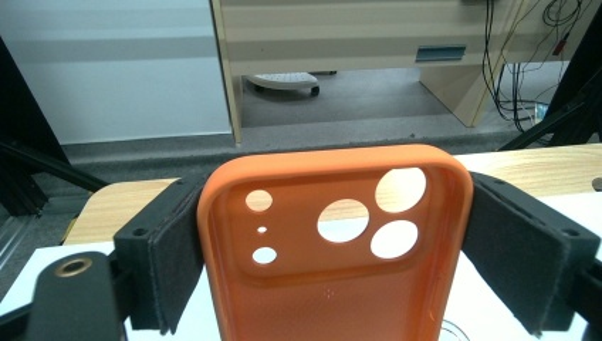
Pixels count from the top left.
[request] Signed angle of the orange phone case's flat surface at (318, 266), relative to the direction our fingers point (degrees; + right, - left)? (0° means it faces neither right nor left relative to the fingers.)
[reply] 5
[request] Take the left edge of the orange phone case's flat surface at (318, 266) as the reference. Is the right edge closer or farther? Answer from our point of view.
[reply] farther
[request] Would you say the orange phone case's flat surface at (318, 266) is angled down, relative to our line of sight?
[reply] yep
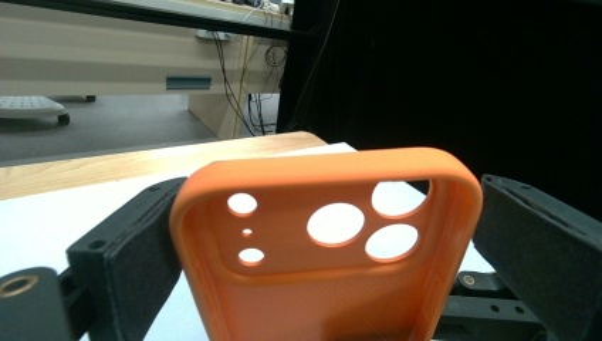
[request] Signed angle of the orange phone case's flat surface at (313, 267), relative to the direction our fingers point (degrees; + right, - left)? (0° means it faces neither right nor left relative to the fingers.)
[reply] 3
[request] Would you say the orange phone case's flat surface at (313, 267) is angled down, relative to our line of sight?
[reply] yep
